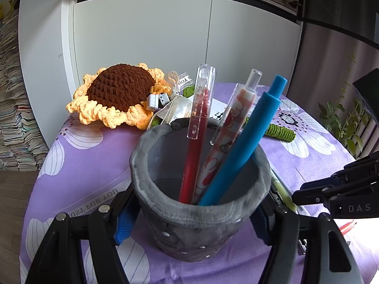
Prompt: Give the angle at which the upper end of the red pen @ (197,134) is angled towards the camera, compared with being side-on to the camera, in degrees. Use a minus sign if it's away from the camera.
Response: 0

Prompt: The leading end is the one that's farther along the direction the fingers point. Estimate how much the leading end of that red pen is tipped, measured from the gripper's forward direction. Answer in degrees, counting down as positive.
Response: -75

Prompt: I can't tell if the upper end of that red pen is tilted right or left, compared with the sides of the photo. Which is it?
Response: Right

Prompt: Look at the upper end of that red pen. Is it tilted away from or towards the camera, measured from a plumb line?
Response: Away

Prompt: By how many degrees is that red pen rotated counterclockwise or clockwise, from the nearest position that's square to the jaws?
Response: 9° clockwise

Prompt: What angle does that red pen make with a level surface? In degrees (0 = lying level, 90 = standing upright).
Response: 54°

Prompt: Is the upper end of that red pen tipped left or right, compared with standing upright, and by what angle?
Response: 4° right

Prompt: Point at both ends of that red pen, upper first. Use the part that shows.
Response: (208,64) and (186,203)

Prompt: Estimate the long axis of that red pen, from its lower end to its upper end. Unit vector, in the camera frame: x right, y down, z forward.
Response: (0.16, -0.99, -0.06)

